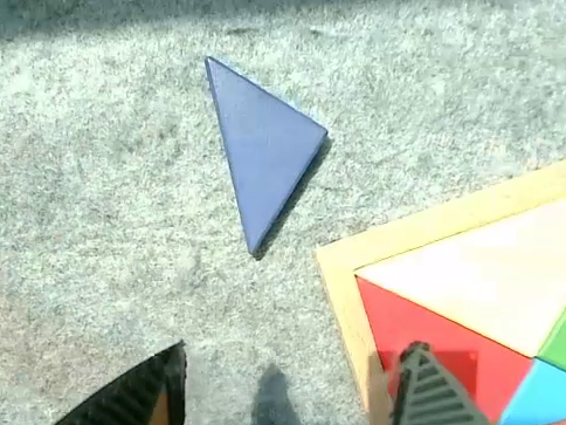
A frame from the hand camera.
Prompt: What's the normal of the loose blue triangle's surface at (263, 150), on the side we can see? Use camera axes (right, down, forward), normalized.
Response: (0.10, 0.04, -0.99)

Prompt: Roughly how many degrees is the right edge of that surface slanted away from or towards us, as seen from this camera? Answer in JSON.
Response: {"direction": "away", "degrees": 4}

